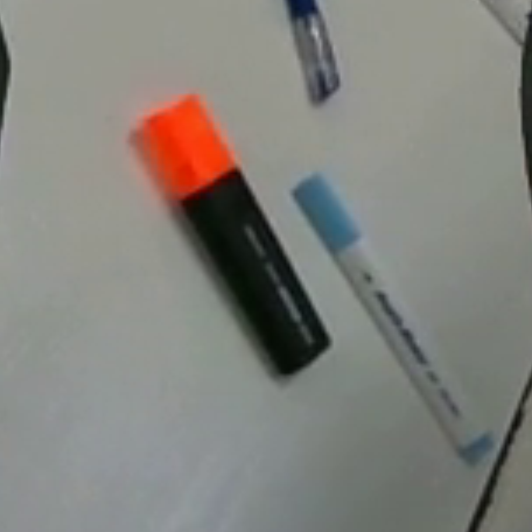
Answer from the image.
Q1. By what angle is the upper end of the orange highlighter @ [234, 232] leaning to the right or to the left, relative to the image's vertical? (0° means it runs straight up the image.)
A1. left by 30 degrees

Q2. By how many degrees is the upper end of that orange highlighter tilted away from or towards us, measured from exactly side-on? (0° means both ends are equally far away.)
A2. towards by 1 degree

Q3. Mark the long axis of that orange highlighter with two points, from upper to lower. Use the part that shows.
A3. [162, 107] and [309, 361]

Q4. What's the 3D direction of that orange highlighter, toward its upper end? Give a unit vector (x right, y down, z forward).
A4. (-0.52, -0.86, -0.05)

